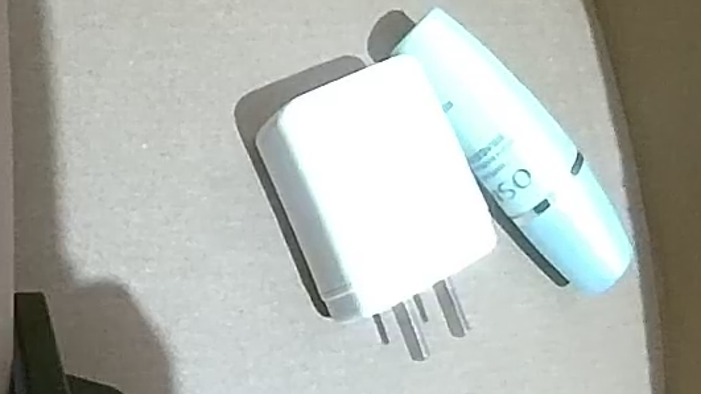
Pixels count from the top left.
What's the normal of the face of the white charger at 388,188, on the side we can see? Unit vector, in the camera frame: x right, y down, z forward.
(0.42, -0.22, -0.88)
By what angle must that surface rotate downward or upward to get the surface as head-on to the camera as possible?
turn it 15 degrees down
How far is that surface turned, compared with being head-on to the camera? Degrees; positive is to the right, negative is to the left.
28
